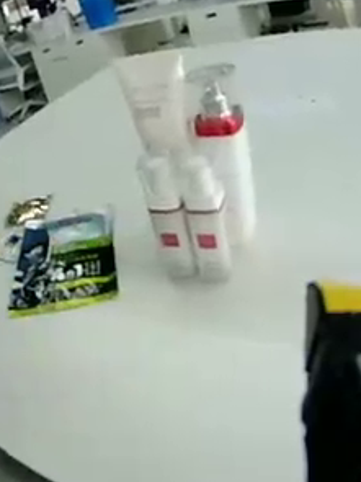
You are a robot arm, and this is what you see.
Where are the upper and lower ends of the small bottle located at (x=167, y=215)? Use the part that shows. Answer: (x=151, y=153) and (x=182, y=277)
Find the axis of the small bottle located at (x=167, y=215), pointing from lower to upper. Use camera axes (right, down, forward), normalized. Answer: (-0.19, -0.78, -0.59)
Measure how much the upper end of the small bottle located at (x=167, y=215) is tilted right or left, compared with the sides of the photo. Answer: 14 degrees left.
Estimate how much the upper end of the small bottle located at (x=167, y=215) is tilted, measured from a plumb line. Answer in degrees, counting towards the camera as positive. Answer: -6
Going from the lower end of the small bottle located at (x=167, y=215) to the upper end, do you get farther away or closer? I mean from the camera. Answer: Closer.
